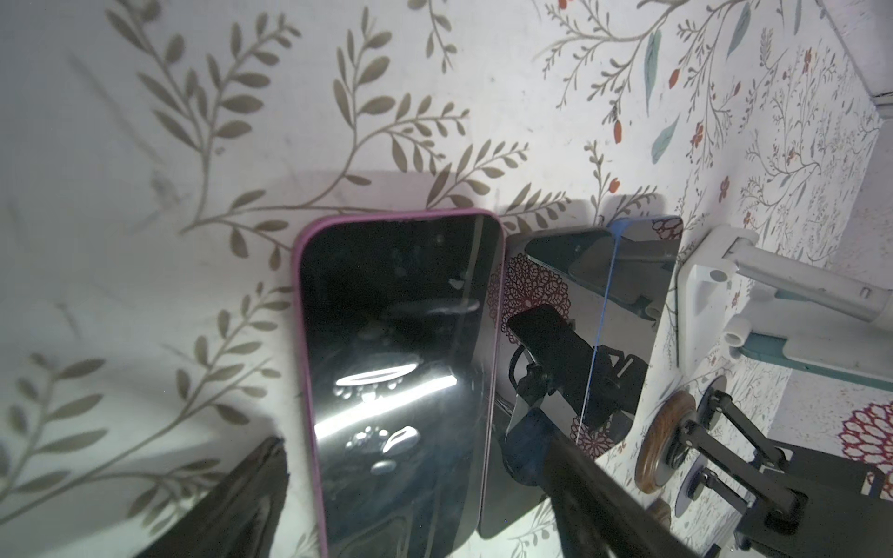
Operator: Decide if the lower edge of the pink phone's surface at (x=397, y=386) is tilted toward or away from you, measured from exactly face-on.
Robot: Away from me.
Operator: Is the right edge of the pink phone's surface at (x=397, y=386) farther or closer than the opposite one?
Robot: Farther.
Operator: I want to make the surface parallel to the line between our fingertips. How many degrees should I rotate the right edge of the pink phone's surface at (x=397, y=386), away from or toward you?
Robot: Turn it toward me by 29 deg.
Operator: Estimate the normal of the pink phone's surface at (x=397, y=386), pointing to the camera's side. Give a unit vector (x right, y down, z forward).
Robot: [0.57, 0.27, -0.78]
